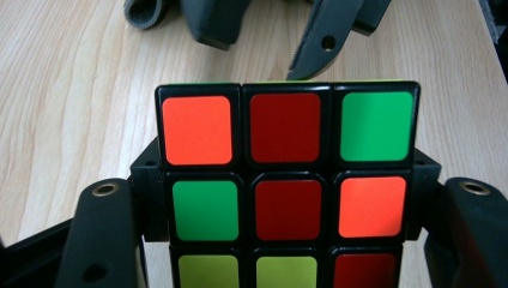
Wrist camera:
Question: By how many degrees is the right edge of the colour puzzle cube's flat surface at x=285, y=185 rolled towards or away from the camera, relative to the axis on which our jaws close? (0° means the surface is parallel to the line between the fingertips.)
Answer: Towards the camera by 2°

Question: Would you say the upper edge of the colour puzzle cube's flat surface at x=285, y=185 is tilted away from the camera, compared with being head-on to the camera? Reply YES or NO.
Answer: NO

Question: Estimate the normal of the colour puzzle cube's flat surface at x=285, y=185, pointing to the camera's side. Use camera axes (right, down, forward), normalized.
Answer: [-0.03, 0.21, -0.98]

